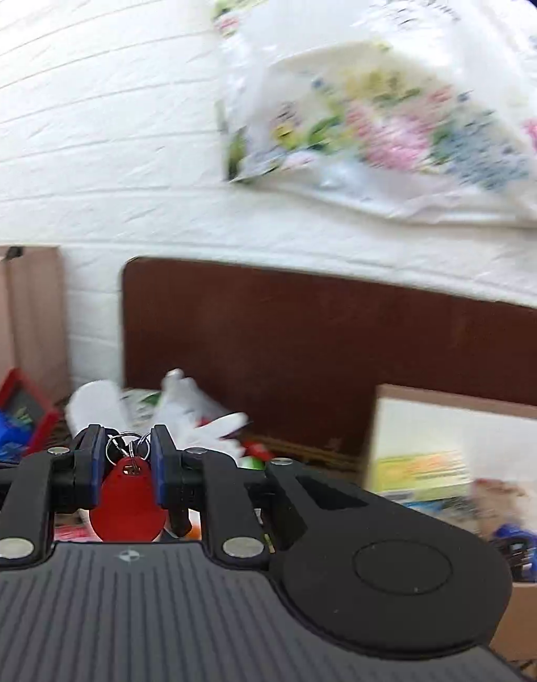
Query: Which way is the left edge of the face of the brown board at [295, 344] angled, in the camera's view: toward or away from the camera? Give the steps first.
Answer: Normal (right, down, forward): x=-0.24, y=0.26, z=-0.93
Result: Away from the camera
